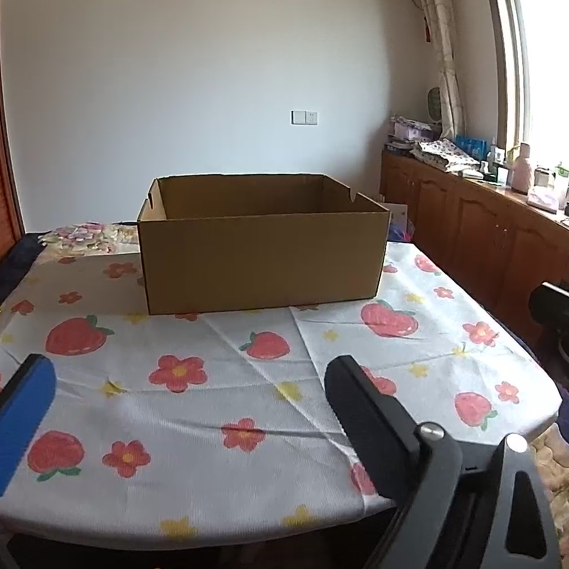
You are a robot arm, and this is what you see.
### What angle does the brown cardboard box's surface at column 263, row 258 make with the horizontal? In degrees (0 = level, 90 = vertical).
87°.

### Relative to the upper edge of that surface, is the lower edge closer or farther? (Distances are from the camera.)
Farther.

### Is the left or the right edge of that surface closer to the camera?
Left.

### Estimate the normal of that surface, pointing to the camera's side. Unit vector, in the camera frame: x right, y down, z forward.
[0.26, 0.52, -0.82]

